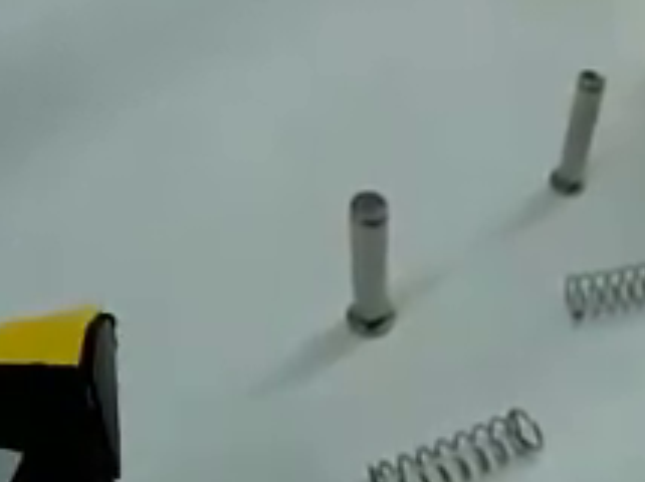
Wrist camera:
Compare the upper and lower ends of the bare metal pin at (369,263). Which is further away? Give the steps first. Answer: Ends: upper (369,191); lower (372,335)
Axis, lower to upper (right, down, forward): [-0.05, -0.67, -0.74]
Result: the lower end
